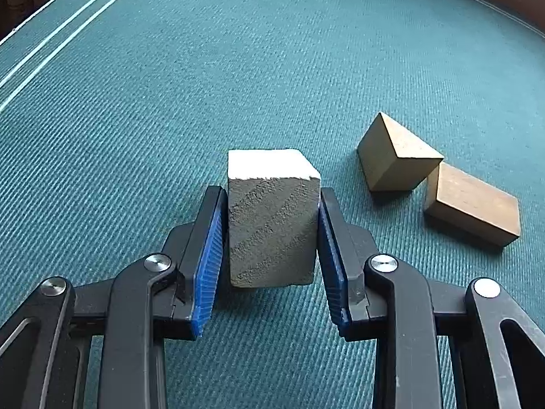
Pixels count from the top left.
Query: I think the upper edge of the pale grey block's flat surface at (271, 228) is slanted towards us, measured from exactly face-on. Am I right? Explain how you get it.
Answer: Normal (right, down, forward): (0.07, 0.34, -0.94)
Result: Yes
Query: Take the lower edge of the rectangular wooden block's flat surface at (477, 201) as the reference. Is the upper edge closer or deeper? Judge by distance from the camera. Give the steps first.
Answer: Normal (right, down, forward): (0.18, -0.46, -0.87)
Result: Deeper
